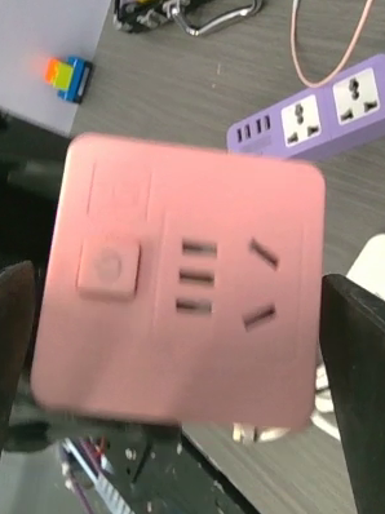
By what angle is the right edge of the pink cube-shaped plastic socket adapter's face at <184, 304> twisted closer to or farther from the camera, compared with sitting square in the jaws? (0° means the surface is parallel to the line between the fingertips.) Farther by 3 degrees.
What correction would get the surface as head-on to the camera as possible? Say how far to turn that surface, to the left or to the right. Turn it left by 3 degrees.
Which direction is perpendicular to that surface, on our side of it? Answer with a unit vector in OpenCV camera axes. [0.07, -0.08, -0.99]
